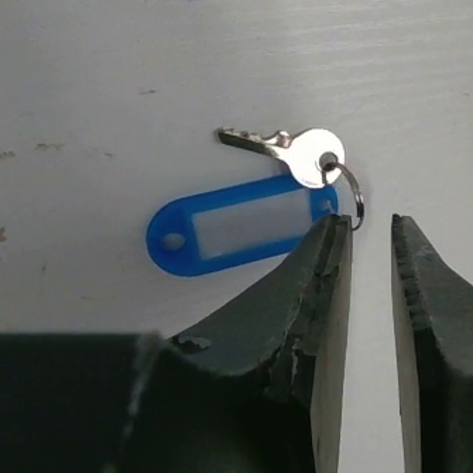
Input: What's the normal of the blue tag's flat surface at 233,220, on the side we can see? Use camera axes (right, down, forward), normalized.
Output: (0.23, 0.56, -0.80)
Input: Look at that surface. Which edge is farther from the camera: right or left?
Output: The right edge
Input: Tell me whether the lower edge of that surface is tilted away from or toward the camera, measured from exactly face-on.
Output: Away from the camera
